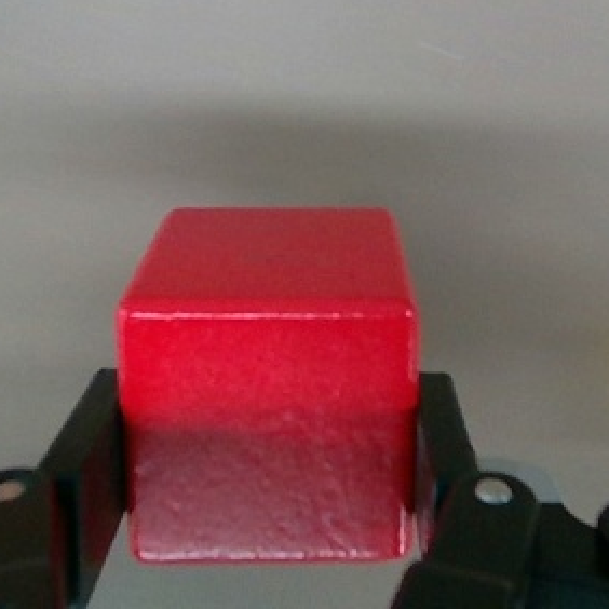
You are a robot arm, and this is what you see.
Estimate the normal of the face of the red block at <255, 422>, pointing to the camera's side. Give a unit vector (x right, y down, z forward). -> [-0.01, 0.38, -0.92]
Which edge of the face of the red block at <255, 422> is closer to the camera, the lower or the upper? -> upper
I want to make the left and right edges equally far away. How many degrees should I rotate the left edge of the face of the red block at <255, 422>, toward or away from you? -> turn it 4° toward me
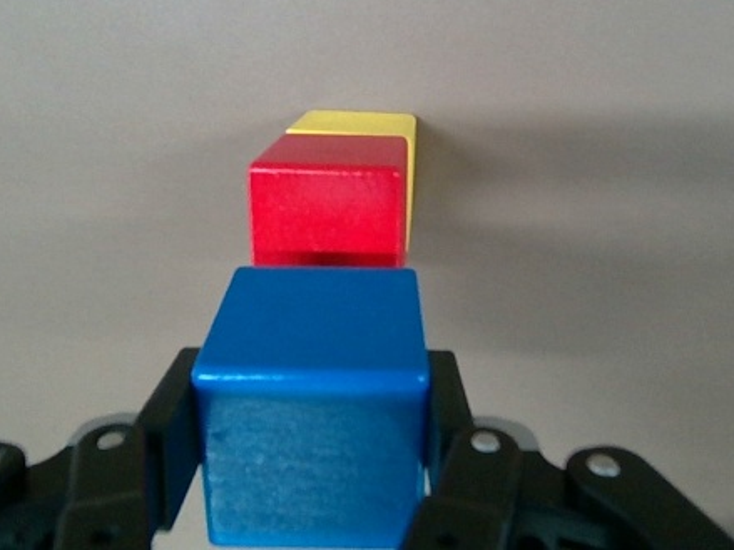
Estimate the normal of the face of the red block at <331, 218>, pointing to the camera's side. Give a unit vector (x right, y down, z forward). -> [-0.13, 0.39, -0.91]
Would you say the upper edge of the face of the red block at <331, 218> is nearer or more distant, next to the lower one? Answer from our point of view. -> nearer
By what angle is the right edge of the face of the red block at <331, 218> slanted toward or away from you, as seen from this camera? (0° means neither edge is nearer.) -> 11° toward
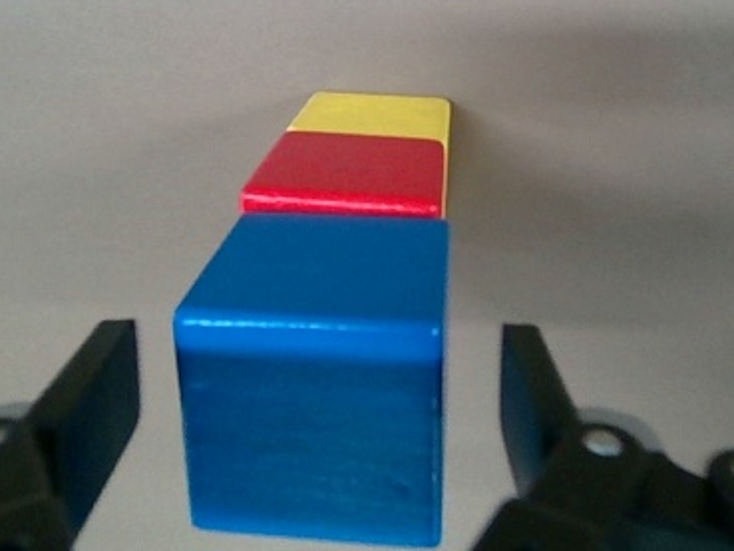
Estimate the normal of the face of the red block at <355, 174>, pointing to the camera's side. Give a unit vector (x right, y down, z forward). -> [0.00, -0.88, -0.48]
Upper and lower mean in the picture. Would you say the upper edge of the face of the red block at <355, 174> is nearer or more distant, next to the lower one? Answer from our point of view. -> more distant
